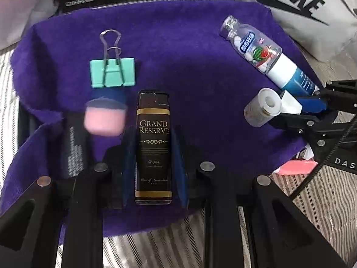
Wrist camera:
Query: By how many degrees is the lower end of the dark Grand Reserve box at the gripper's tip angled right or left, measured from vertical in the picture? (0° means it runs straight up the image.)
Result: right by 1 deg
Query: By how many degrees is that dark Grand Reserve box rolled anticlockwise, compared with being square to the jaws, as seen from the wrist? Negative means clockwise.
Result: 1
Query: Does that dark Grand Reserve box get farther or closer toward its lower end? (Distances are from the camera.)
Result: closer
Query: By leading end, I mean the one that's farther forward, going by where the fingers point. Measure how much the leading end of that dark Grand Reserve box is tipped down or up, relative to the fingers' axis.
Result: up by 46 deg
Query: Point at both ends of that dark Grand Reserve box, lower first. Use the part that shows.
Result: x=154, y=205 and x=152, y=90
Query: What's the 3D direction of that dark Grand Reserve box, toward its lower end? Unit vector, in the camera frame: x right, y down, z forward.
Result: [0.06, 0.97, -0.23]
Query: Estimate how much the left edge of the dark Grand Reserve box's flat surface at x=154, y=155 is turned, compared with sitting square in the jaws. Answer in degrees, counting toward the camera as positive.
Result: 1
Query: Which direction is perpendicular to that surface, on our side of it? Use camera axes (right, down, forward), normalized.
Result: [0.15, -0.23, -0.96]
